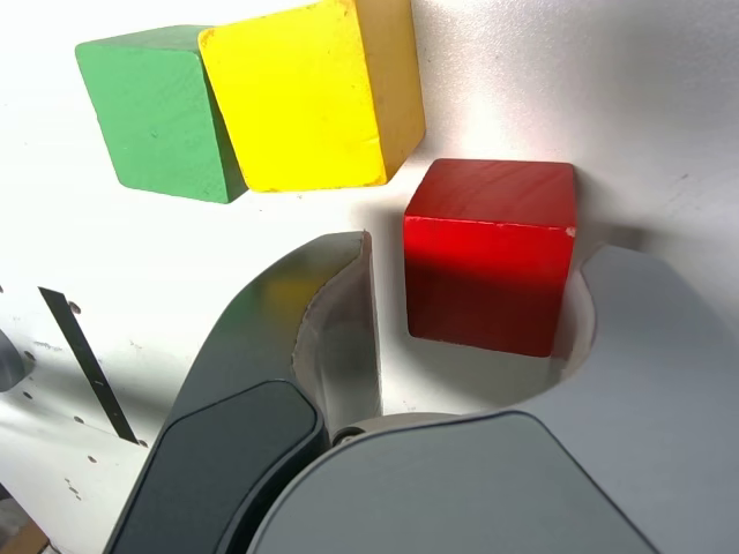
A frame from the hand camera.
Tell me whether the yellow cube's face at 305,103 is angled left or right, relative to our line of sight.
Left.

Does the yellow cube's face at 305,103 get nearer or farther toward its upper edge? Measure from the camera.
Nearer.

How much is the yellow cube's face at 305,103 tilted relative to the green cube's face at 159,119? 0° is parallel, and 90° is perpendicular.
1 degree.

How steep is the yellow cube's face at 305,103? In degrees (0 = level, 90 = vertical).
1 degree.

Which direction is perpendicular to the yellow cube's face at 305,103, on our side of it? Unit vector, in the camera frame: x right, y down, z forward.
(-0.31, 0.55, -0.78)

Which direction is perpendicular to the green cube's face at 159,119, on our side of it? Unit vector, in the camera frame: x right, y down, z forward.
(-0.32, 0.53, -0.78)

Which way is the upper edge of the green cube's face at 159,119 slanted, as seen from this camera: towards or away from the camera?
Towards.

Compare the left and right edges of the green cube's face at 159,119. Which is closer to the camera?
The right edge.

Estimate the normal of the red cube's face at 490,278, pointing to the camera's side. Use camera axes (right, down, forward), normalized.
(-0.36, 0.49, -0.80)

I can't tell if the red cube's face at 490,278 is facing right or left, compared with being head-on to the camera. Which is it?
Left.

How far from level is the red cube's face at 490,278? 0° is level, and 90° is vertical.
5 degrees.

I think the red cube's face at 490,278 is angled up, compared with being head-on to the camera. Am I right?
No.

